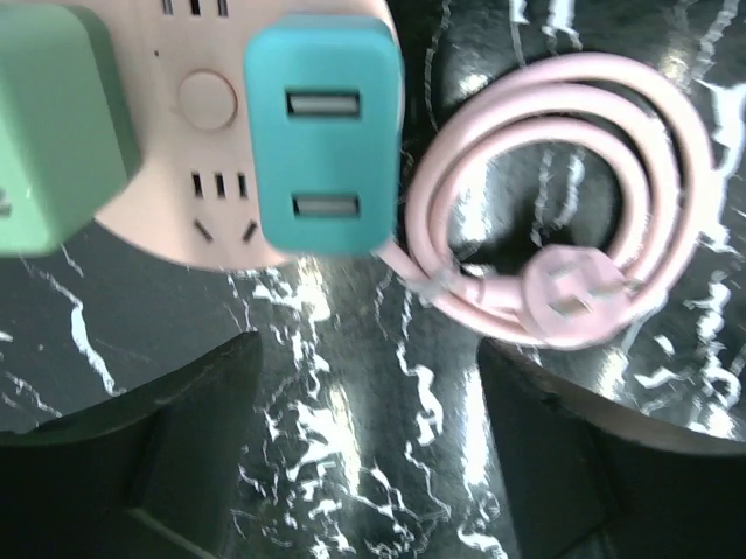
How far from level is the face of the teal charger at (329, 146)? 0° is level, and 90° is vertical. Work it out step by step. Normal (right, down, forward): x=0.01, y=0.53, z=-0.85
Up: x=0.03, y=0.53, z=-0.85
Result: 1 degree
